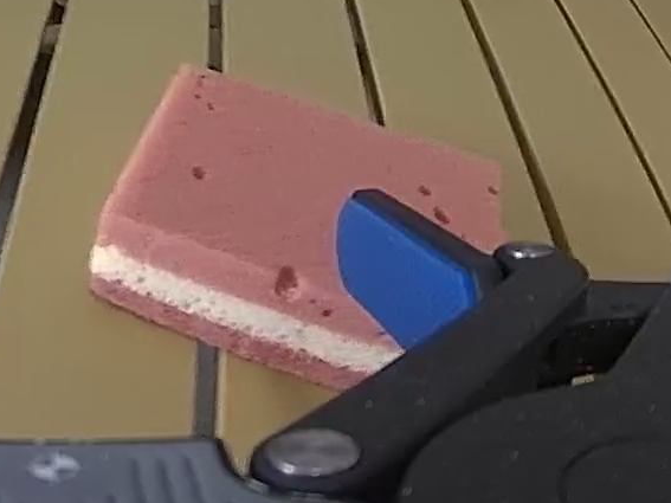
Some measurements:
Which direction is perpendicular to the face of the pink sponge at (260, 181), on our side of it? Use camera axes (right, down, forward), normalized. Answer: [0.32, -0.65, -0.69]
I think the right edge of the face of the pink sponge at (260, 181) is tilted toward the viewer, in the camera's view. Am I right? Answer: no
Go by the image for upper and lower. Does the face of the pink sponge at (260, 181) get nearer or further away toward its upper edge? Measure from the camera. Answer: further away
